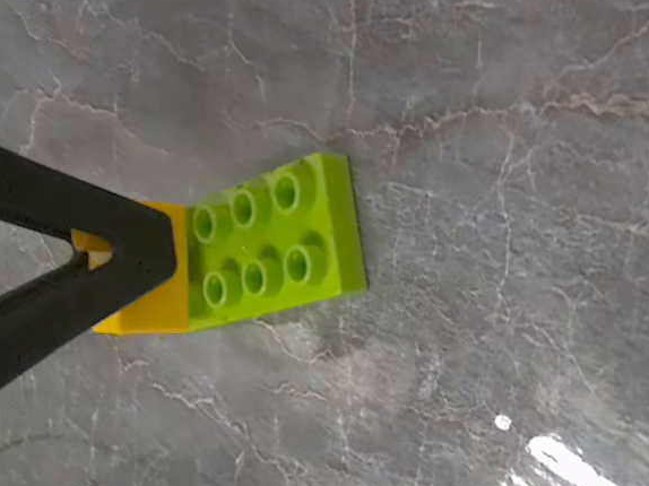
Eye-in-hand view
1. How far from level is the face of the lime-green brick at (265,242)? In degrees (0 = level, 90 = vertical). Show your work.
Normal (right, down, forward): x=-0.67, y=-0.03, z=-0.74
Up: x=-0.71, y=0.00, z=-0.70
Result: 3 degrees.
